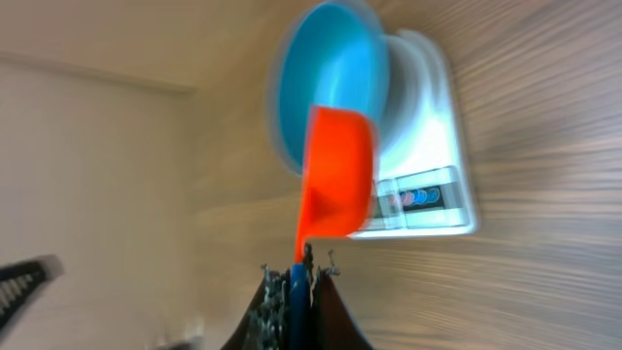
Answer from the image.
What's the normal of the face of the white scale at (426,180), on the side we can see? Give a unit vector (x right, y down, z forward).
[-0.79, 0.10, -0.61]
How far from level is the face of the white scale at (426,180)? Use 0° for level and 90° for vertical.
6 degrees
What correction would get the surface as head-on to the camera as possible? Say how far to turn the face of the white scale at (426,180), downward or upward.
Turn it upward by 8 degrees
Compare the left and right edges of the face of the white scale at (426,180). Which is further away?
The left edge
